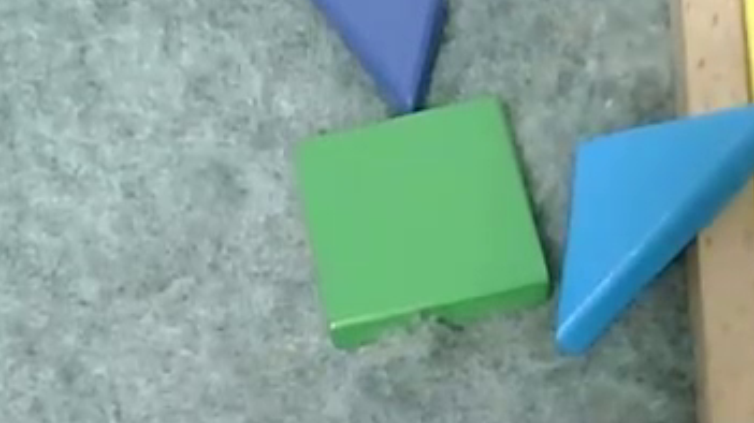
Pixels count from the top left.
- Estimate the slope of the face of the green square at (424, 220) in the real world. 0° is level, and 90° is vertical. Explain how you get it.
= Normal (right, down, forward): x=-0.15, y=-0.47, z=-0.87
Up: x=-0.14, y=-0.45, z=-0.88
Result: 1 degree
